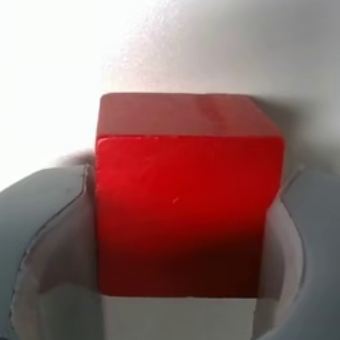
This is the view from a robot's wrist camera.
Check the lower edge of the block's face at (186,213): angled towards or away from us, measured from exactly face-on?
Away
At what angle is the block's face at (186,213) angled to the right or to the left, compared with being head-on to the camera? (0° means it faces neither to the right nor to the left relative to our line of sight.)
5° right
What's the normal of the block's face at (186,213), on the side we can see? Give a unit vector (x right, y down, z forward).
[0.05, 0.28, -0.96]
